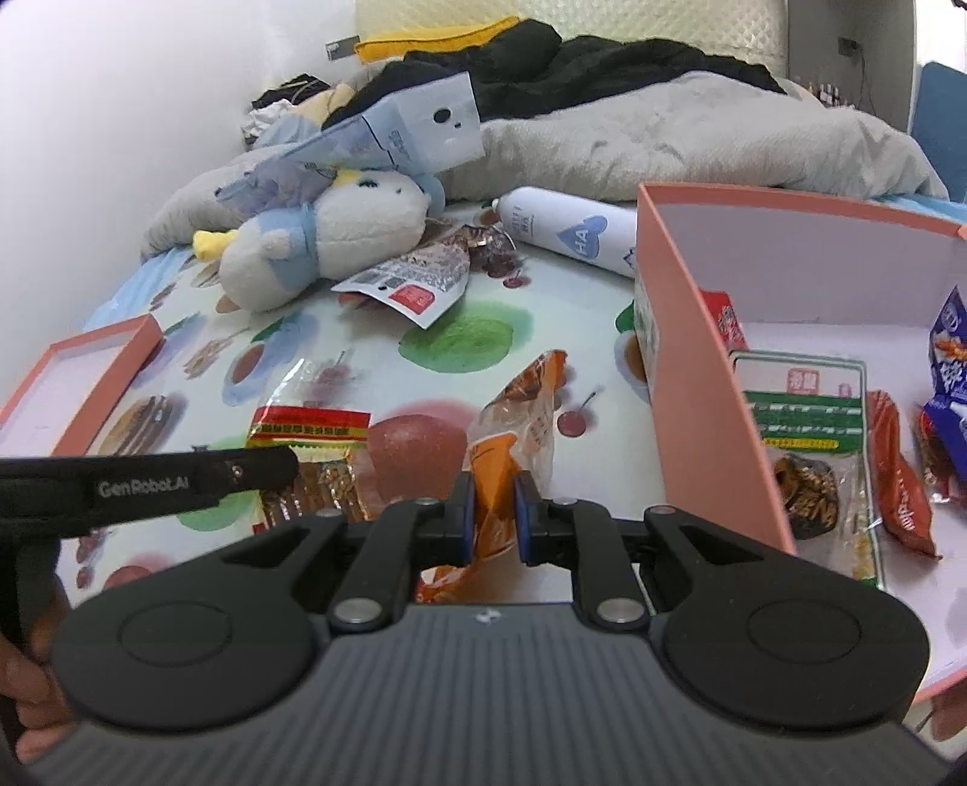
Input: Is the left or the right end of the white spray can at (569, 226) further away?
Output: left
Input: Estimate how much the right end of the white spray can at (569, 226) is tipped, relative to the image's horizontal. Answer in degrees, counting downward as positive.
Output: 16
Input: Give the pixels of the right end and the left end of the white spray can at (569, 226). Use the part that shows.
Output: (644, 248) and (493, 206)
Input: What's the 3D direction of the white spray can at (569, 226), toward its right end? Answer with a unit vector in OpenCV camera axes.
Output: x=0.69, y=0.44, z=-0.58
